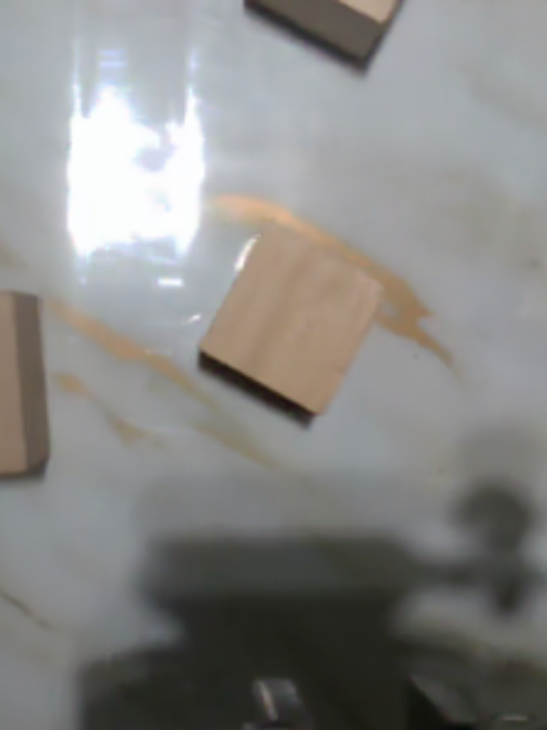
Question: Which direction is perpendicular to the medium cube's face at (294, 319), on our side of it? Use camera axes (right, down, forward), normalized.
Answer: [0.07, 0.02, -1.00]

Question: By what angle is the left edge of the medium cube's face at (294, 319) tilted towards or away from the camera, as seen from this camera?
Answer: 5° towards the camera

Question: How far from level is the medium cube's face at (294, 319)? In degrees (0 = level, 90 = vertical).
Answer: 1°

